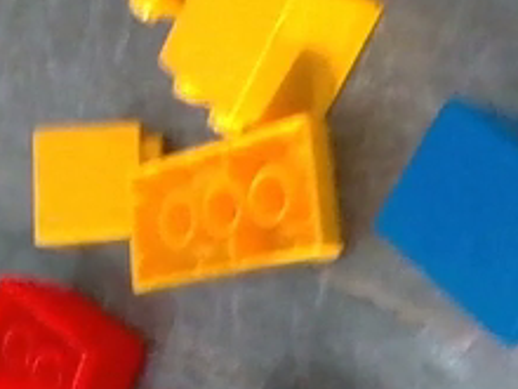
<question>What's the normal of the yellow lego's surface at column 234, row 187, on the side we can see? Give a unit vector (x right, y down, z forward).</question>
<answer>x=-0.68, y=-0.01, z=-0.73</answer>
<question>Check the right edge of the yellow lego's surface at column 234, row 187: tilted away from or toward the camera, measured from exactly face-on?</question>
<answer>toward the camera</answer>
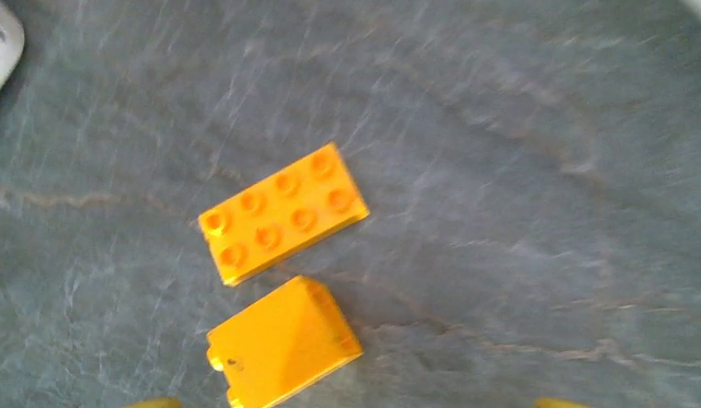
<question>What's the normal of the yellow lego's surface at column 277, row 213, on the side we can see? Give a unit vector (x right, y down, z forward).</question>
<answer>x=-0.19, y=-0.26, z=-0.95</answer>
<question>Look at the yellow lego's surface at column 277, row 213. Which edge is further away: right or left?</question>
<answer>the left edge</answer>
